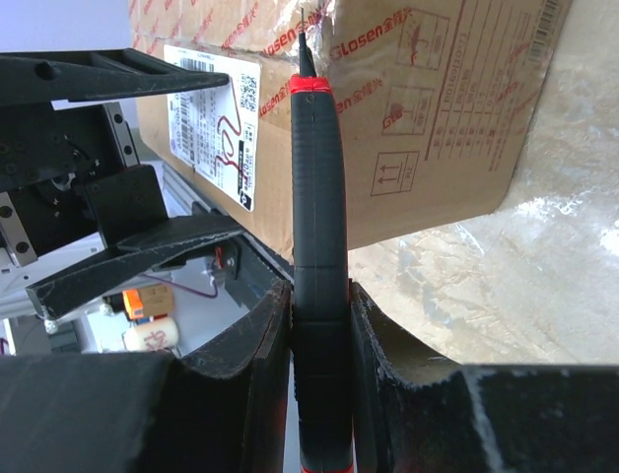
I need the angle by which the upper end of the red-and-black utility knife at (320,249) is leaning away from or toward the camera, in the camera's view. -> away by 2°
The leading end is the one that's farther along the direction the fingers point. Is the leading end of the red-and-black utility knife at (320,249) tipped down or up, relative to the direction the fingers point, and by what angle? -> up by 37°
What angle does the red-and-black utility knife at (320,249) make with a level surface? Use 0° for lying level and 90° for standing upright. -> 12°
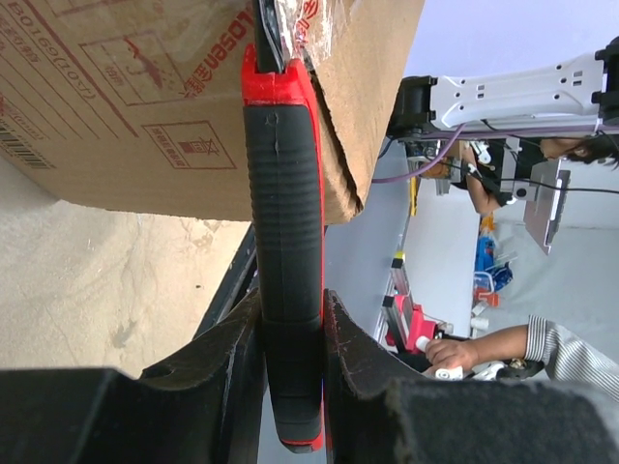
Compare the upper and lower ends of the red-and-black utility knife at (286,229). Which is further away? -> lower
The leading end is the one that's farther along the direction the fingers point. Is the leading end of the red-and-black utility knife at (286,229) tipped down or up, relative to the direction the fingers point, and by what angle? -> up by 65°
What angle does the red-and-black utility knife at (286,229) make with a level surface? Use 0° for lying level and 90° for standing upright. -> 5°
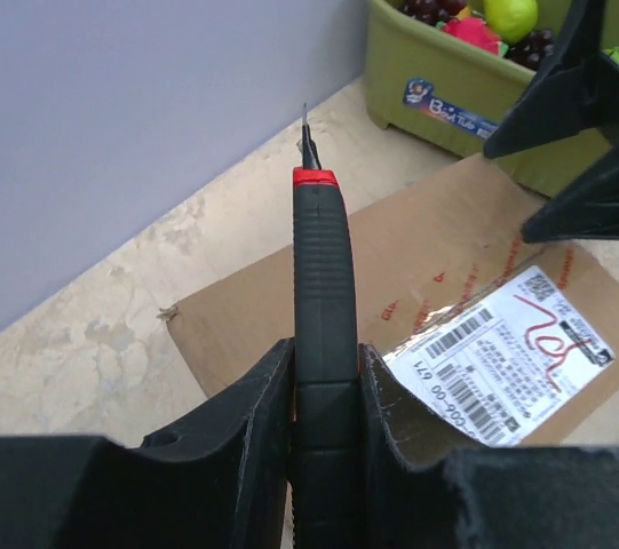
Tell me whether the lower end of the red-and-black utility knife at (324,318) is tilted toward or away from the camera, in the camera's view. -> toward
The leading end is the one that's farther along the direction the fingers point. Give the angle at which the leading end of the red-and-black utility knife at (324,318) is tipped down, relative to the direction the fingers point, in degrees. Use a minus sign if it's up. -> -24
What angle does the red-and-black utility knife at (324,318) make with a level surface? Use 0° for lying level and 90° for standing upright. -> 10°
